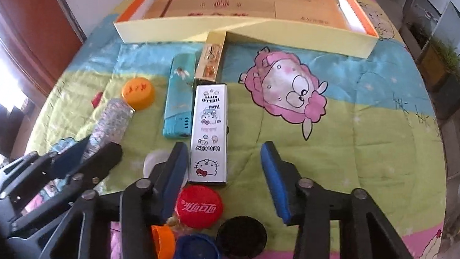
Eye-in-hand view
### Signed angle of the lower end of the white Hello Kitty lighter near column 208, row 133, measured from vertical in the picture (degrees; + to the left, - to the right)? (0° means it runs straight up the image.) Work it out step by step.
Ends: lower column 208, row 183; upper column 210, row 83
Result: 1

